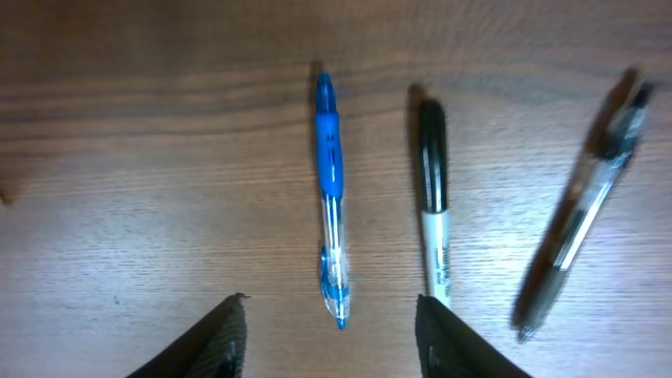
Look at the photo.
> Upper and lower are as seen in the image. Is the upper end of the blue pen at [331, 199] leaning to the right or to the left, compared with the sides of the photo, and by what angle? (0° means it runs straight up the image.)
to the left by 3 degrees
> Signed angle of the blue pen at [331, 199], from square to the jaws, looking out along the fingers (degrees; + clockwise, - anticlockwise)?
-3
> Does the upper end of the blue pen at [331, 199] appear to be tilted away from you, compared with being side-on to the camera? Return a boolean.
false
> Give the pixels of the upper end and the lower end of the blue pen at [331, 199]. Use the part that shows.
[324, 71] and [338, 329]
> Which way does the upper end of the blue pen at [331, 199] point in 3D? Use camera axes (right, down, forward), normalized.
(-0.04, -0.89, -0.45)
